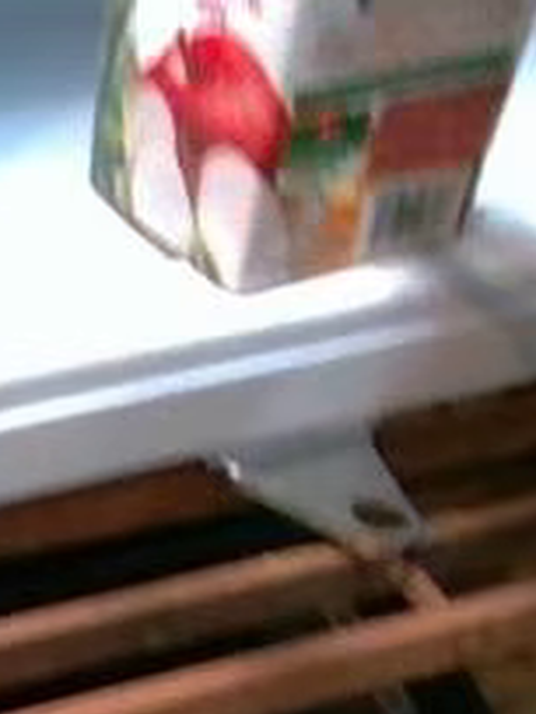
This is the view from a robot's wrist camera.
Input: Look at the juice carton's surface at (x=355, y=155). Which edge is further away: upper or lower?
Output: the lower edge
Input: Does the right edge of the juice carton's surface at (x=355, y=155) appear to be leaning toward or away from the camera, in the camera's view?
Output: away from the camera
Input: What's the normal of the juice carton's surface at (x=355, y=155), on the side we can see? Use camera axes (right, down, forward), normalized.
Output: [0.56, 0.36, -0.75]
